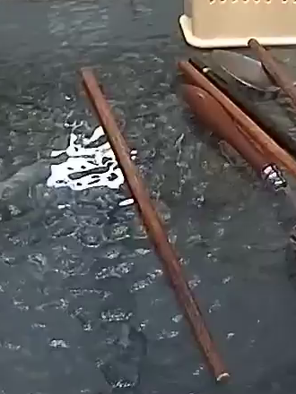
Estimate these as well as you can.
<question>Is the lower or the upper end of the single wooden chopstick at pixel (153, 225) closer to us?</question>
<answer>lower</answer>
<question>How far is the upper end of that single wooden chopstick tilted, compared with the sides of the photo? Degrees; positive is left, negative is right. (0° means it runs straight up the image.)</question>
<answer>24</answer>
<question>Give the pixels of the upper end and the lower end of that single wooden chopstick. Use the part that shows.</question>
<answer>(85, 67) and (223, 381)</answer>
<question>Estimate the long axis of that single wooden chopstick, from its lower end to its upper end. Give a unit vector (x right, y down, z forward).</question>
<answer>[-0.28, -0.64, 0.72]</answer>
